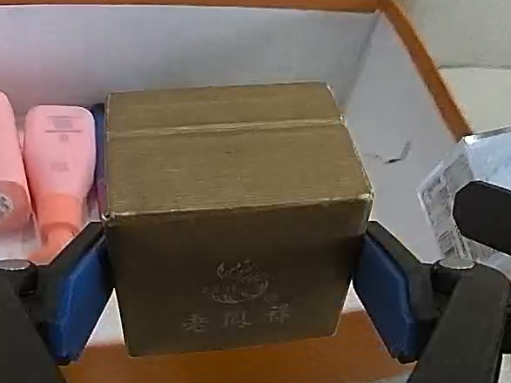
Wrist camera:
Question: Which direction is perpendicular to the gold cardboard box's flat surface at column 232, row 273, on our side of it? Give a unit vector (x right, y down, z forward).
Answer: x=0.15, y=0.64, z=-0.75

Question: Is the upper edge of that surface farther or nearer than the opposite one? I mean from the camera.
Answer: Nearer

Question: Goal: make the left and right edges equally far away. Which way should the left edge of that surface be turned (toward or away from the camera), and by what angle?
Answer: Turn it 10 deg away from the camera

